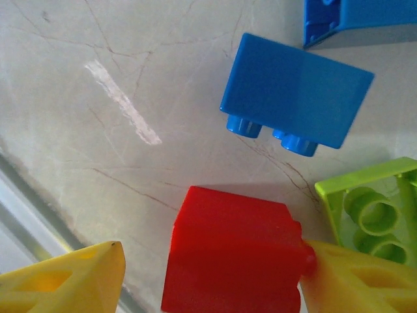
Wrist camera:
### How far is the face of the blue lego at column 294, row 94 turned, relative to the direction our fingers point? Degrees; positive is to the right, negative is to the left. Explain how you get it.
Normal (right, down, forward): (-0.12, 0.26, -0.96)
Fingers: (-0.01, -0.44, 0.90)
Result: -7

